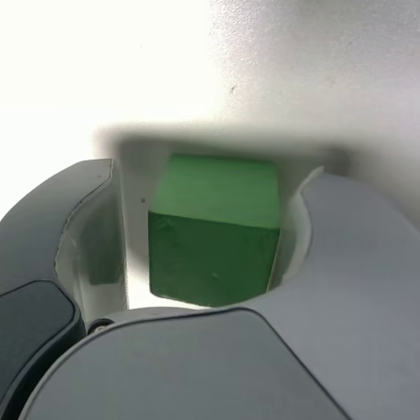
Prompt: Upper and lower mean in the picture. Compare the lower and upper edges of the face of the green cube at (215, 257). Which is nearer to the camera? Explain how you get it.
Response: Normal (right, down, forward): (-0.09, 0.49, -0.87)
Result: the upper edge

